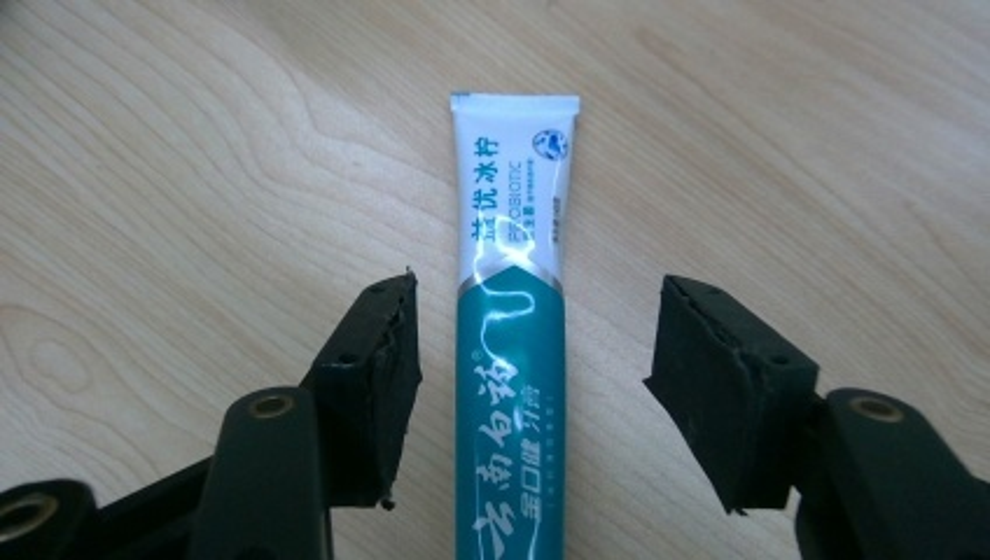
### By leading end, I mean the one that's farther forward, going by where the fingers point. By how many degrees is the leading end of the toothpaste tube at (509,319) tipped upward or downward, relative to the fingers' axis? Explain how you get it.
Ends: upper (510,93); lower (507,559)
Axis, lower to upper (right, down, forward): x=0.01, y=-0.97, z=0.23
Fingers: x=-0.01, y=-0.31, z=0.95
Result: 59° up

